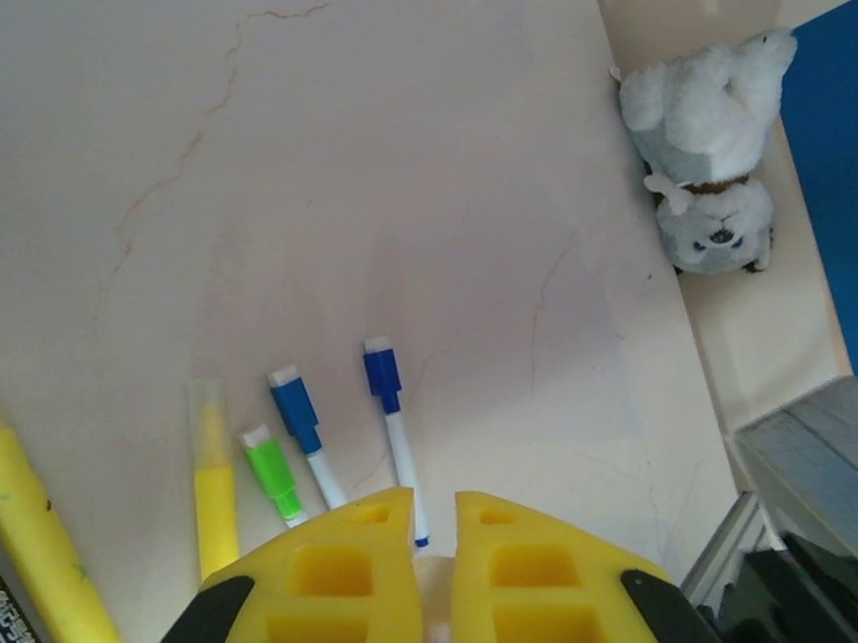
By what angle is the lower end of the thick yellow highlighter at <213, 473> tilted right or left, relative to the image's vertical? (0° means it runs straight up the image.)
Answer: 5 deg right
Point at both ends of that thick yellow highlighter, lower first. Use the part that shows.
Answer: <222, 574> and <204, 379>
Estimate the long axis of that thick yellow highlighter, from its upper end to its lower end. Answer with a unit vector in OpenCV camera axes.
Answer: (0.19, 0.95, -0.25)
